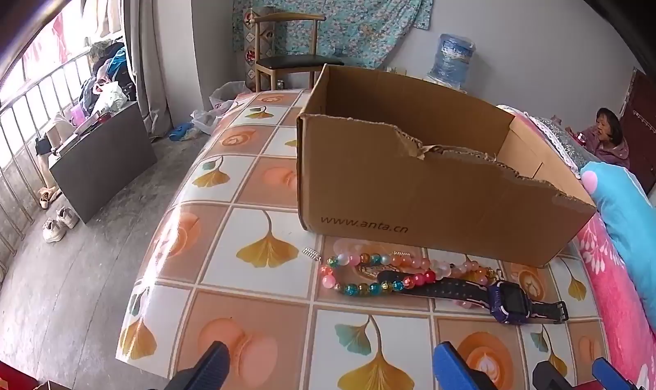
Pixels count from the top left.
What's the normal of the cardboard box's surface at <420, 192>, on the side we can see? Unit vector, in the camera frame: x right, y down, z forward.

[-0.08, 0.64, -0.76]

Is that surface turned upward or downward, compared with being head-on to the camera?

downward

